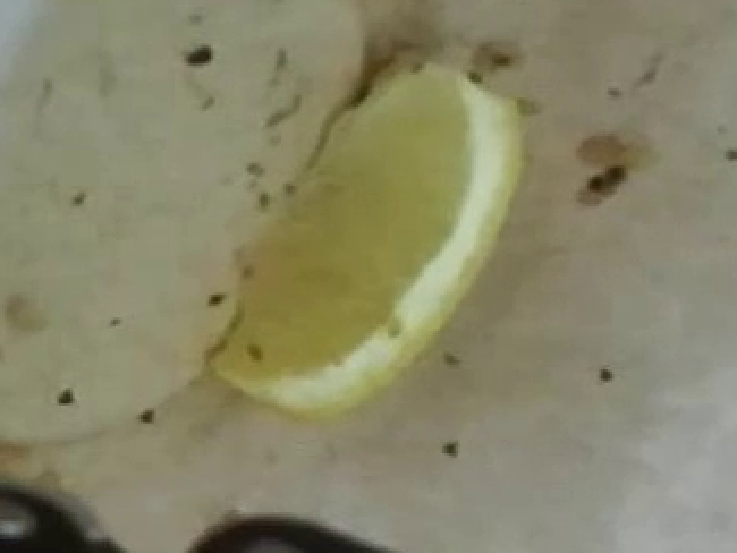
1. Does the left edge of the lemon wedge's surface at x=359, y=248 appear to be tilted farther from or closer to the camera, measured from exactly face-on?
Farther.
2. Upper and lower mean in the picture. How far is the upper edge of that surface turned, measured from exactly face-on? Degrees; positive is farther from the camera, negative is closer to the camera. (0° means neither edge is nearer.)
6
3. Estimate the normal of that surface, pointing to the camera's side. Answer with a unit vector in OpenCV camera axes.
(-0.21, -0.08, -0.97)
